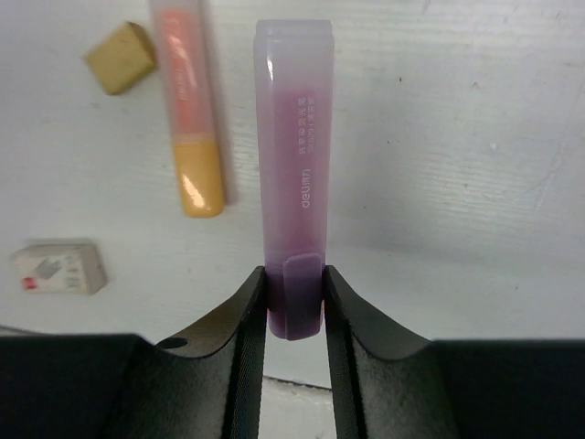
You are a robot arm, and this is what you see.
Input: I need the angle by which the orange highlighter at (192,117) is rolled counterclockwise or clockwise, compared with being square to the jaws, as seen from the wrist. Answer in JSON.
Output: {"direction": "counterclockwise", "degrees": 5}
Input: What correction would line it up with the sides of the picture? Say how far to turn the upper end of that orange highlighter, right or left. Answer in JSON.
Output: {"turn": "right", "degrees": 8}
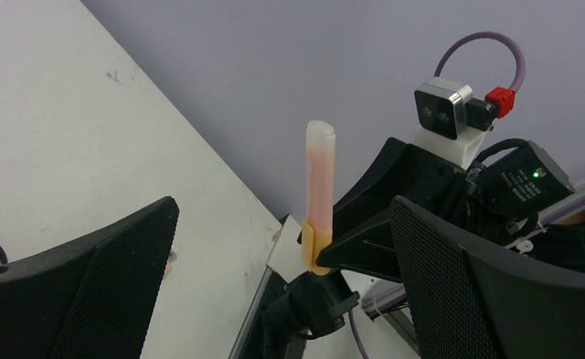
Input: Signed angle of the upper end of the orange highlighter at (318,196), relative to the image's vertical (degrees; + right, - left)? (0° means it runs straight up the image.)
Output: 4
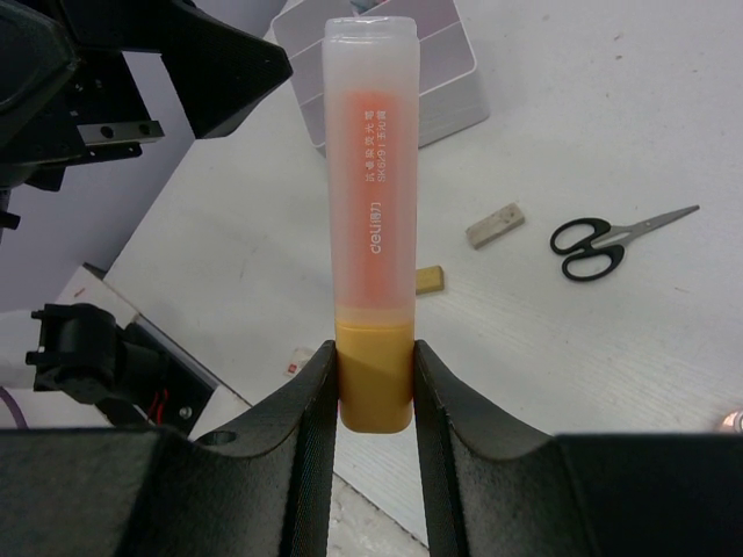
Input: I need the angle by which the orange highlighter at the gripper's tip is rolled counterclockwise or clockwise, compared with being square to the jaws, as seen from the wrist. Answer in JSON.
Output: {"direction": "counterclockwise", "degrees": 1}
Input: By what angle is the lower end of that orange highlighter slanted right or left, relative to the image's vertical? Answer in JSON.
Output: {"direction": "right", "degrees": 1}
